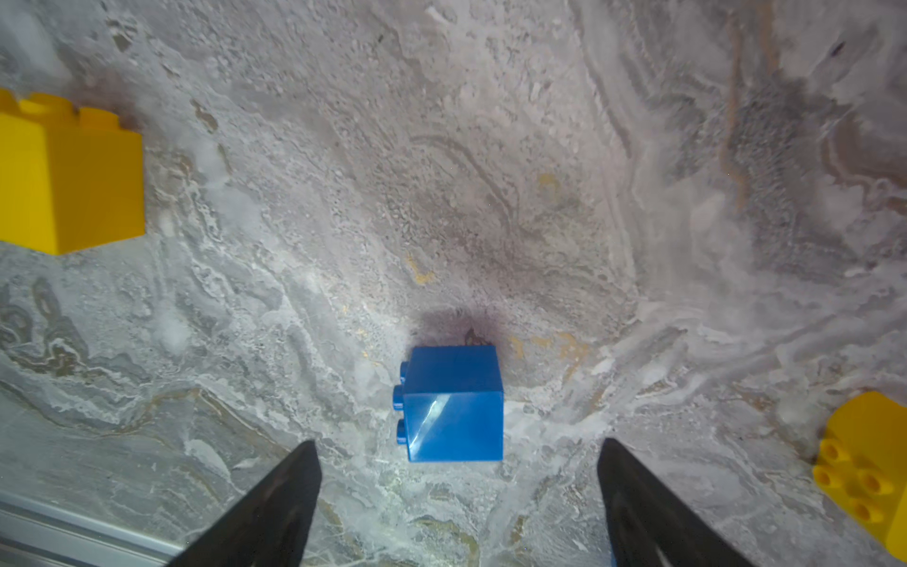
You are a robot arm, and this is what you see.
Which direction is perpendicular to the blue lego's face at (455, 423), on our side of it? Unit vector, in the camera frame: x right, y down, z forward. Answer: (-0.01, 0.31, -0.95)
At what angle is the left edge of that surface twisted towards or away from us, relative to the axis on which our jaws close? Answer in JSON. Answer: {"direction": "away", "degrees": 1}
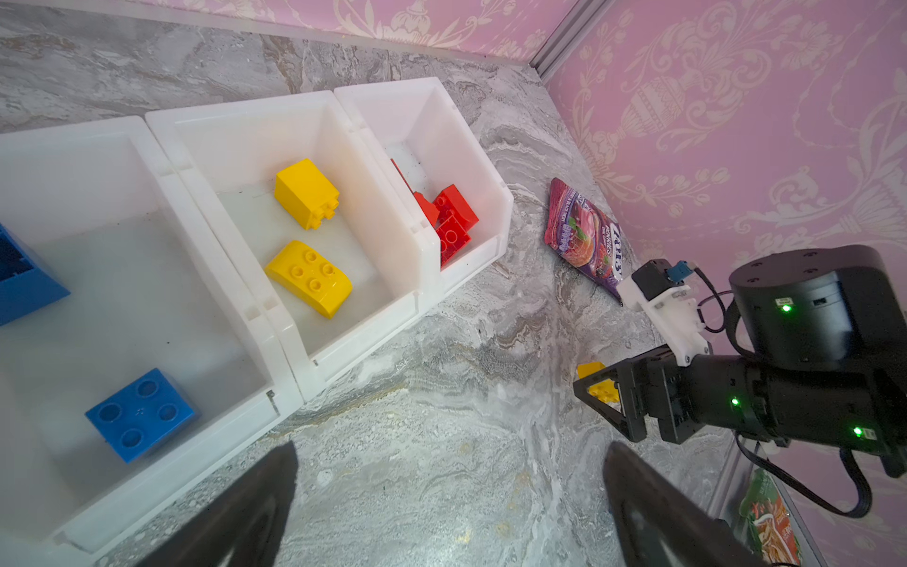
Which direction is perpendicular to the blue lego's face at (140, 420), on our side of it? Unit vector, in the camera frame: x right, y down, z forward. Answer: (0.50, -0.35, -0.80)
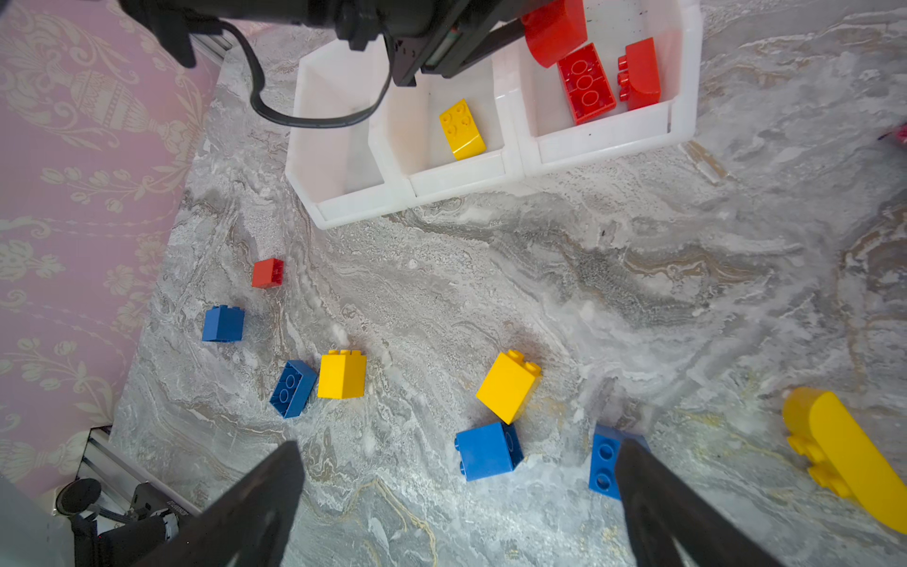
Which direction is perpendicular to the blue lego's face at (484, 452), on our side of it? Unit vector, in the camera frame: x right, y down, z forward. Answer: (-0.42, -0.22, -0.88)
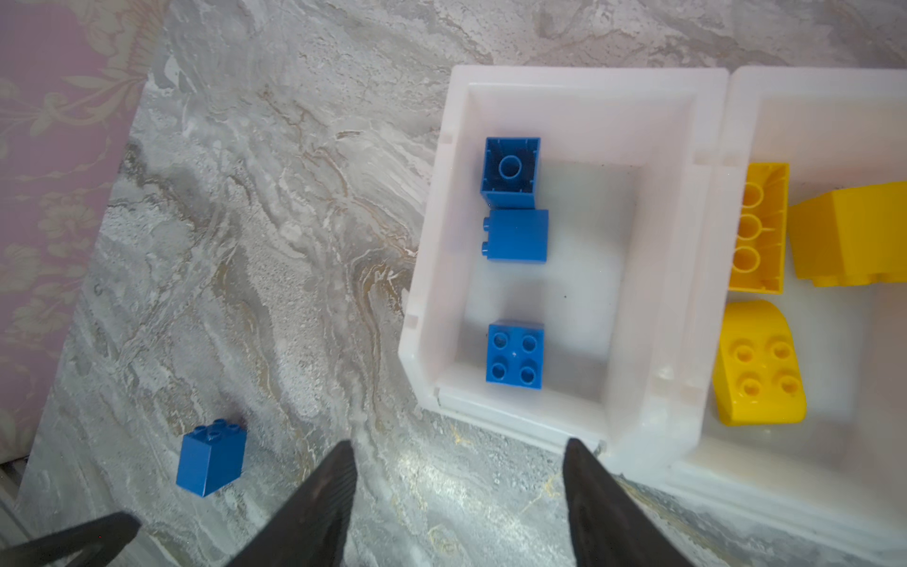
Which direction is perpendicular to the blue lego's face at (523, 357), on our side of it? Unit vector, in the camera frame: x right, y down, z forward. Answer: (-0.28, -0.05, -0.96)
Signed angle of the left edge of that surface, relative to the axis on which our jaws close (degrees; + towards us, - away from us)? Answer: -17
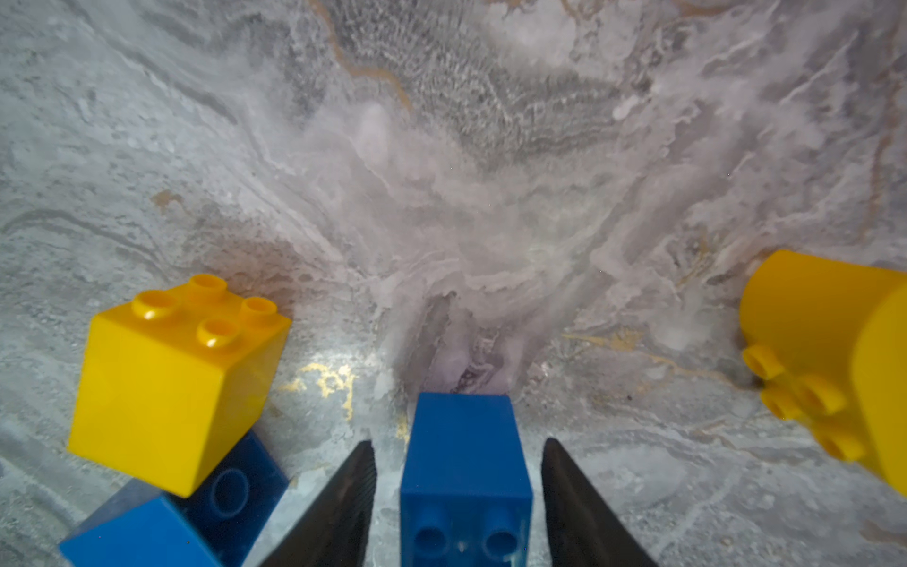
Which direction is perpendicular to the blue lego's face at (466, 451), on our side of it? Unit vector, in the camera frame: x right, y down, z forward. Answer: (0.05, -0.96, -0.29)
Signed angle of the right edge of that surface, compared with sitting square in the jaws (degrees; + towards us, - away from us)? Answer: -3
